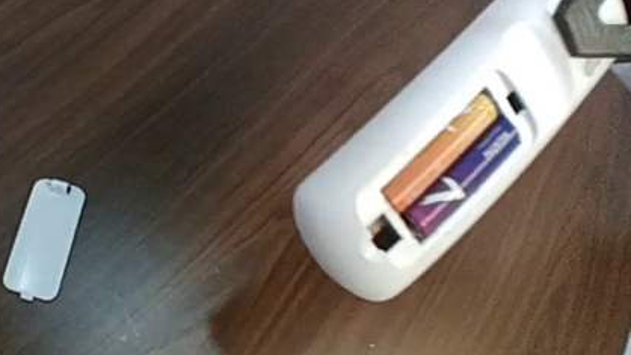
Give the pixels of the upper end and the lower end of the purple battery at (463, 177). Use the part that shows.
(512, 126) and (412, 227)

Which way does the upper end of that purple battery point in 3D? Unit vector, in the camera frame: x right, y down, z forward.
(0.75, -0.66, 0.10)

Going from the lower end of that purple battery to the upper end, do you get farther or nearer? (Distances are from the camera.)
farther

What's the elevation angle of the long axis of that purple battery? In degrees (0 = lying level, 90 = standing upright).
28 degrees

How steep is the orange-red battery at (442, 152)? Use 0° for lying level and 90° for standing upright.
28 degrees

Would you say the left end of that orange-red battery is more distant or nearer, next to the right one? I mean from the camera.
nearer

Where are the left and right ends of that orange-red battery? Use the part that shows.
(389, 203) and (493, 100)

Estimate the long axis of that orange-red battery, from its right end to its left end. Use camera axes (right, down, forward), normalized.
(-0.75, 0.66, -0.11)

